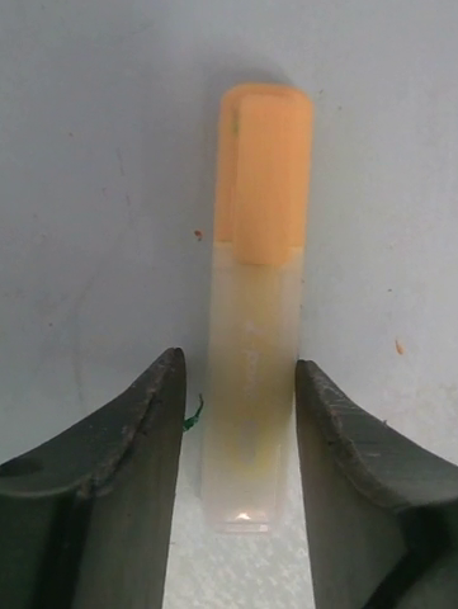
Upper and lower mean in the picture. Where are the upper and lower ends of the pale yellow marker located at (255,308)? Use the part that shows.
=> (274,85) and (235,531)
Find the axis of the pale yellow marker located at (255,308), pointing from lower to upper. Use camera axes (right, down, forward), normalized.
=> (0.07, -0.97, -0.22)
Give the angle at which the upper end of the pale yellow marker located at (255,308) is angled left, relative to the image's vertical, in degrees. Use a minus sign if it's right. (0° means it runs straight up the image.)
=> -5
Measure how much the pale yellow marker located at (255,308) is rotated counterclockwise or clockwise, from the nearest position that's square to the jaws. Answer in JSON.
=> {"direction": "clockwise", "degrees": 6}
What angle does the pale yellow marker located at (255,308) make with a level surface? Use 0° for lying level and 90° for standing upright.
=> 6°.
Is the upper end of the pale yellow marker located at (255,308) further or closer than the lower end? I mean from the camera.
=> Closer.
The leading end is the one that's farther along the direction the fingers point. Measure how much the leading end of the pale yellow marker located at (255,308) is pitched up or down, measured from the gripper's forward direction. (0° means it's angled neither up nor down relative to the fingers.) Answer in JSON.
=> {"direction": "up", "degrees": 53}
